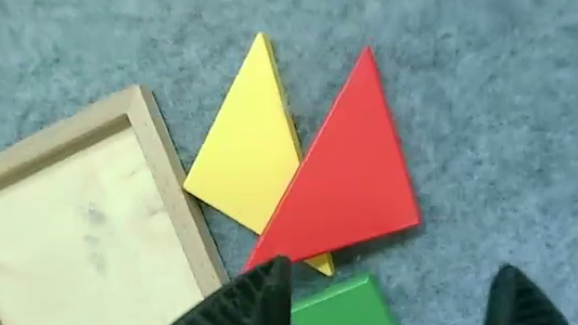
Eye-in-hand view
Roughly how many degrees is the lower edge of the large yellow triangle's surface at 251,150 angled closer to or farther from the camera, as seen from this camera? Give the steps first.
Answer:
Normal (right, down, forward): (-0.27, 0.00, -0.96)
Result: Closer by 1°.
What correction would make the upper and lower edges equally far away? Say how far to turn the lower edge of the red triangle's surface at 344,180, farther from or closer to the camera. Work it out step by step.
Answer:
Normal (right, down, forward): (-0.16, -0.06, -0.98)
Result: Turn it farther from the camera by 1°.
